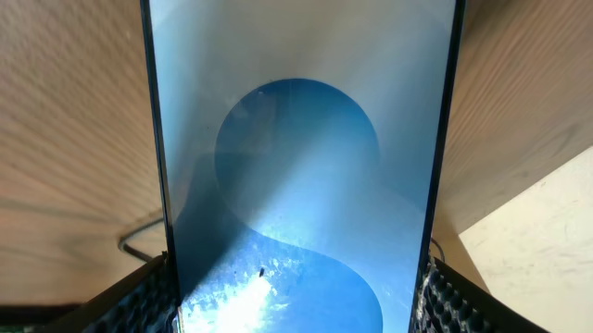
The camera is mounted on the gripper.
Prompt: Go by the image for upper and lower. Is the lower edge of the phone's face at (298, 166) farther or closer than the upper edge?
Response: Farther.

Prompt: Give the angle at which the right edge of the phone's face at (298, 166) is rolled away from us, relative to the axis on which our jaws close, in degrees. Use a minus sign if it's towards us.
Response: -2

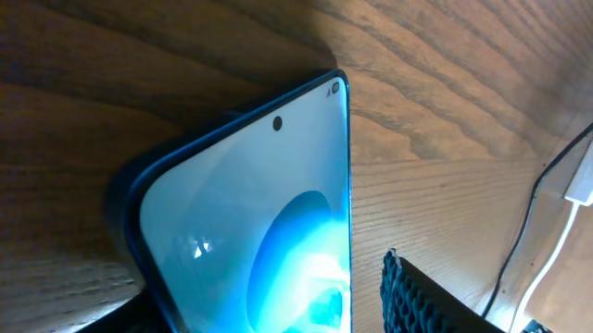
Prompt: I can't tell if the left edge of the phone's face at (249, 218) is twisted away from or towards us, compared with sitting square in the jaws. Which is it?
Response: Towards.

